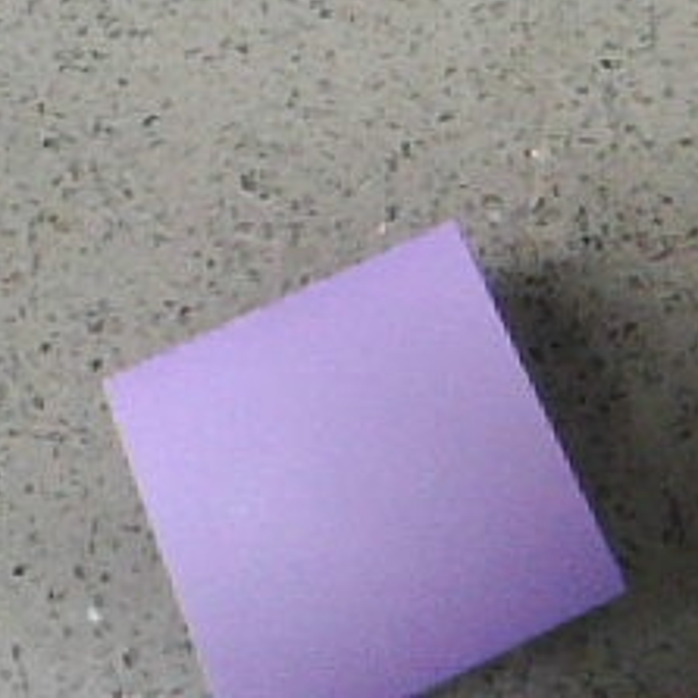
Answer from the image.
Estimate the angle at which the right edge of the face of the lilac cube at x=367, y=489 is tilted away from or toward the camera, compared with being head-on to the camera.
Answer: 2 deg toward
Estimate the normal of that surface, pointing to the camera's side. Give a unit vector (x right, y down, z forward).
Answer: (-0.05, -0.15, -0.99)
